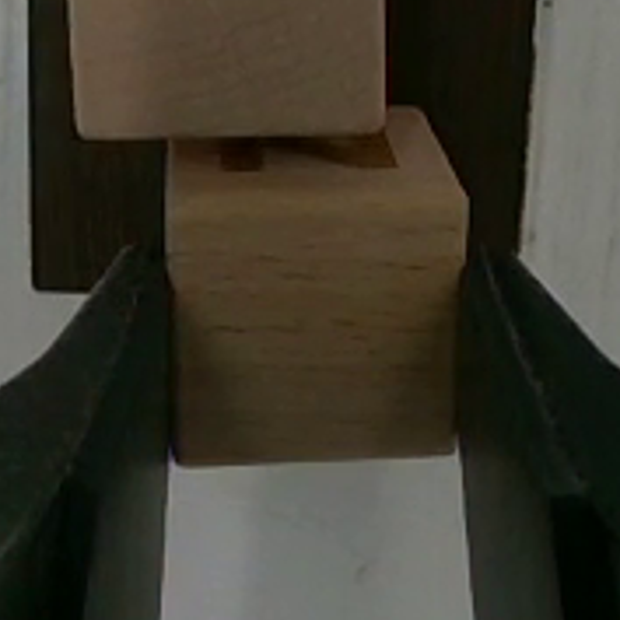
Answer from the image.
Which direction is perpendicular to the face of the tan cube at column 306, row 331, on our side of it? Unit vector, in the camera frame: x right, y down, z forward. x=0.06, y=0.41, z=-0.91
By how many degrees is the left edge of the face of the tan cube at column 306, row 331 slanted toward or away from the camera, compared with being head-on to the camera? toward by 4°
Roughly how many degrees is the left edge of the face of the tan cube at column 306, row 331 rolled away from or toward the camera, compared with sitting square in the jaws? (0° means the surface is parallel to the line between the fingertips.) toward by 5°
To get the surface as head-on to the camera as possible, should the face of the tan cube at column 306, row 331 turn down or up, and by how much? turn it up by 25°
